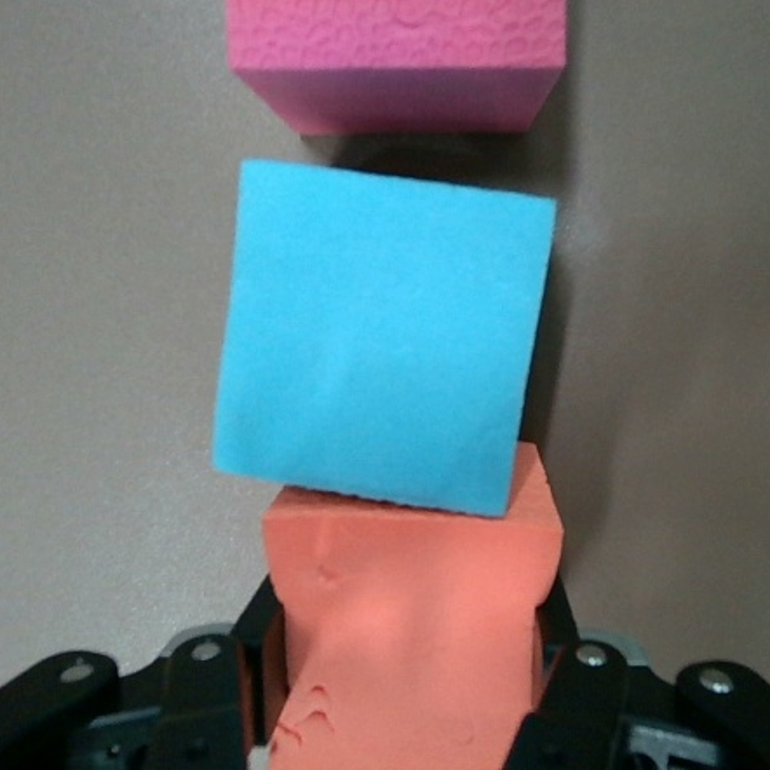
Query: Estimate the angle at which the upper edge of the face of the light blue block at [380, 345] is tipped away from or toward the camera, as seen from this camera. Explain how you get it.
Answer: Normal (right, down, forward): [-0.13, 0.18, -0.97]
Result: 7 deg toward the camera
